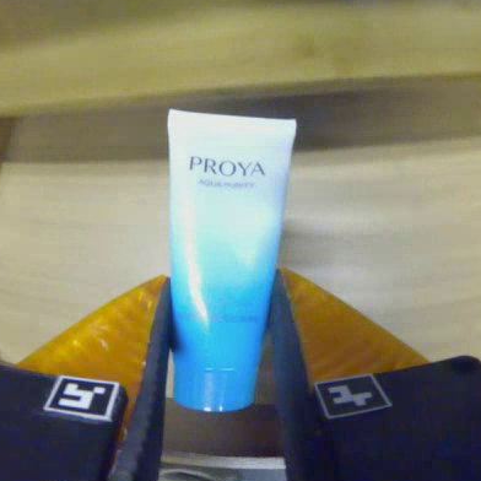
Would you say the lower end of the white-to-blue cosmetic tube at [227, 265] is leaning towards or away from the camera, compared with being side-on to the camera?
away
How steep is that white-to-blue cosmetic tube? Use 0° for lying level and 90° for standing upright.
22°
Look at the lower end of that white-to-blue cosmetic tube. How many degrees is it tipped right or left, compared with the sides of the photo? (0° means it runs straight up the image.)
7° left
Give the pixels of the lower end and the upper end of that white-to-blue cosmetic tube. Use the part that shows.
[208, 410] and [244, 114]
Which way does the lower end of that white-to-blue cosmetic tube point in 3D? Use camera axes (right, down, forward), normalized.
[-0.10, 0.97, 0.21]
